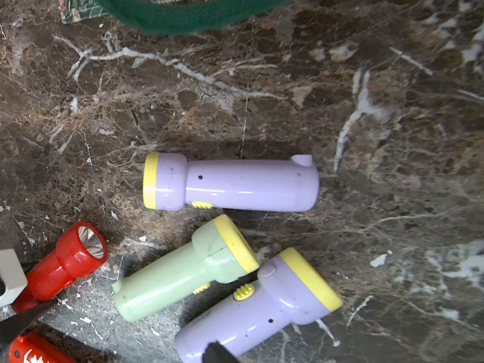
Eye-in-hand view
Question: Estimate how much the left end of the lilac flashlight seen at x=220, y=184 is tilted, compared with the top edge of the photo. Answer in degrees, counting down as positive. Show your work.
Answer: Ends: left x=143, y=181; right x=318, y=187
Result: -2

